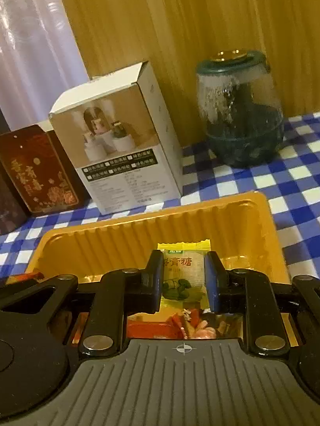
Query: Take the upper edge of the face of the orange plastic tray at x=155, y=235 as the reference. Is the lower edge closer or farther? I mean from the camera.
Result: Farther.
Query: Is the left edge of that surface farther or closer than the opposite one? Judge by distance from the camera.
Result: Farther.
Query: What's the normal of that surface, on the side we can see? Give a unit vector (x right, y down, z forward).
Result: [-0.18, 0.44, -0.88]
